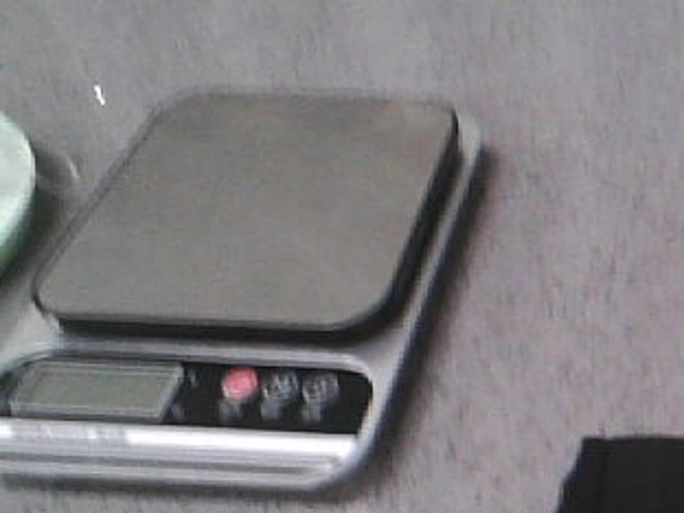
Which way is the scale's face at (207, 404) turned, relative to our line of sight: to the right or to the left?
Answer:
Left
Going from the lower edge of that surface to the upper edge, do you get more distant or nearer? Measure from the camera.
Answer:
More distant
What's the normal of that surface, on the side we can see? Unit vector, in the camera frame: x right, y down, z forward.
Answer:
x=-0.26, y=-0.63, z=-0.73
